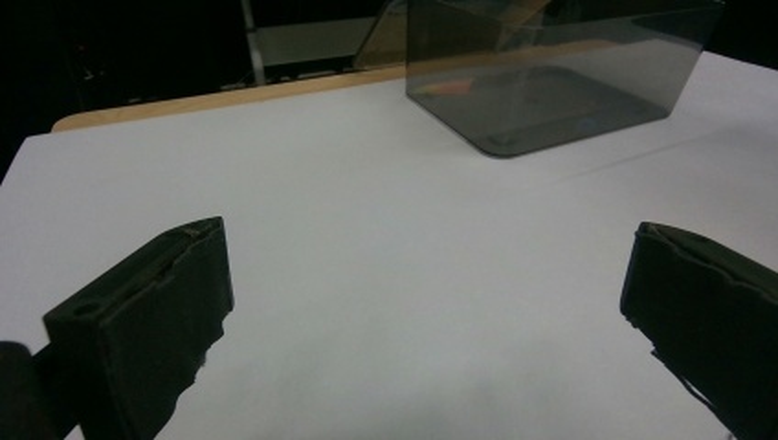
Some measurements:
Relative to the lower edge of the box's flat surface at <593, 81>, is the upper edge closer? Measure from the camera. Yes
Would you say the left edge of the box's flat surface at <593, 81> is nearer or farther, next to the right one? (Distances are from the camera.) Nearer
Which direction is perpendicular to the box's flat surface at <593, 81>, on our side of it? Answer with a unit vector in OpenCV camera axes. x=0.42, y=0.59, z=-0.69
